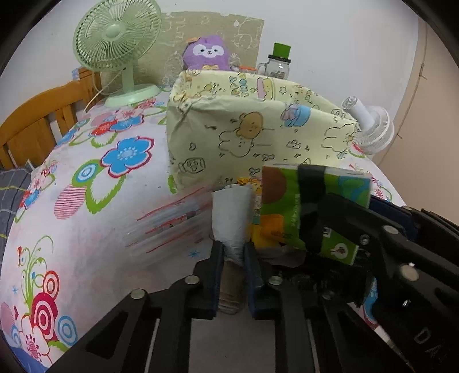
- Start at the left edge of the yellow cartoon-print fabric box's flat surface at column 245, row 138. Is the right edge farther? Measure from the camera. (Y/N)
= Y
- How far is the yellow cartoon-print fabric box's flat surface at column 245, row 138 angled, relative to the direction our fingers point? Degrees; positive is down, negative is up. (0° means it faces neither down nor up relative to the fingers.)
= 38
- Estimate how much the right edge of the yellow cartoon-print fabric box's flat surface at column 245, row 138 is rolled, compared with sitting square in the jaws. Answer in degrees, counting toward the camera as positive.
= -12
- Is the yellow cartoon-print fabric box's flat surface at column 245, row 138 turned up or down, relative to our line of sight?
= Down.
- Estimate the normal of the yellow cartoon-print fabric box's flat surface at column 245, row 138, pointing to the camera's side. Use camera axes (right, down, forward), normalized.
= (0.21, 0.73, -0.65)
